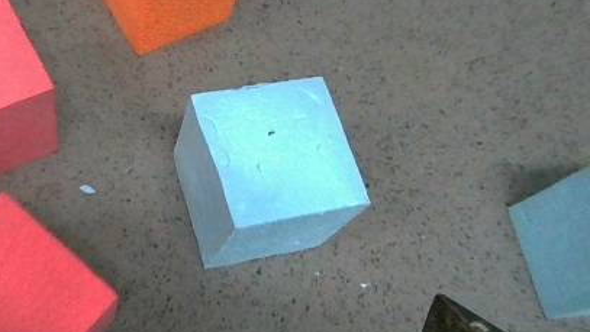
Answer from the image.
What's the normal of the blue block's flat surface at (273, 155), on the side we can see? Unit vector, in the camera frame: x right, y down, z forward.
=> (0.33, -0.44, -0.83)
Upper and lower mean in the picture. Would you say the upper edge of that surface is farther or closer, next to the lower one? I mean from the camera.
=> farther
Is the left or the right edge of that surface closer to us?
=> left
